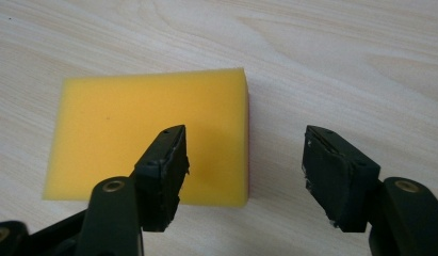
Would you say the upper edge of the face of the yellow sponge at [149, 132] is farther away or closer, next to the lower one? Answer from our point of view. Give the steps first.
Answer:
Normal (right, down, forward): [-0.17, -0.20, -0.96]
Result: farther away
